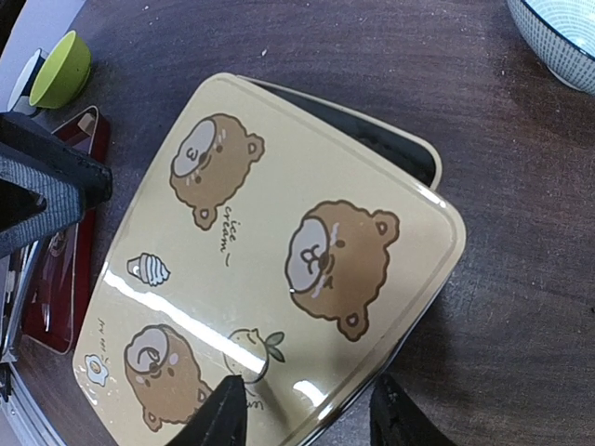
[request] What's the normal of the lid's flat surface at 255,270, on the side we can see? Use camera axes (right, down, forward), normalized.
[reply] [-0.36, -0.11, -0.93]
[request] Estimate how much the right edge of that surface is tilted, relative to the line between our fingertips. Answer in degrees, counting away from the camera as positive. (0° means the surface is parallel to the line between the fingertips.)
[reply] -19
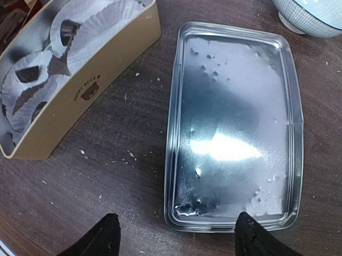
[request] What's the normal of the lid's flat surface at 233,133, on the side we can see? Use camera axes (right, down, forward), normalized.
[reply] [-0.05, -0.16, -0.98]
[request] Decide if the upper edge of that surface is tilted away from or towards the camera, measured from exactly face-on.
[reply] away from the camera
